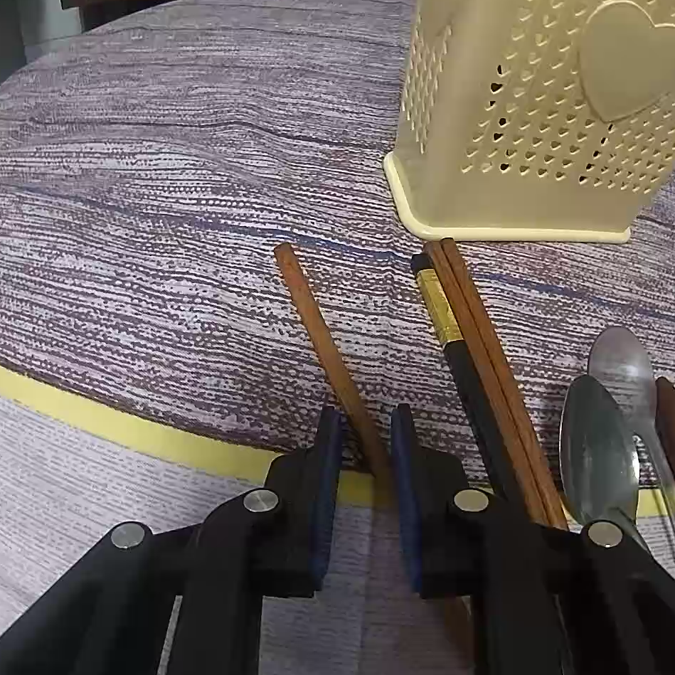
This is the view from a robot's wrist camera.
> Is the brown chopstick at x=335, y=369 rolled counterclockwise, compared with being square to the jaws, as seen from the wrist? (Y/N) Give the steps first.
Ends: upper x=278, y=244; lower x=395, y=492
Axis, lower to upper (right, down, forward): x=-0.39, y=-0.81, z=0.44
Fingers: x=0.05, y=-0.33, z=0.94
Result: Y
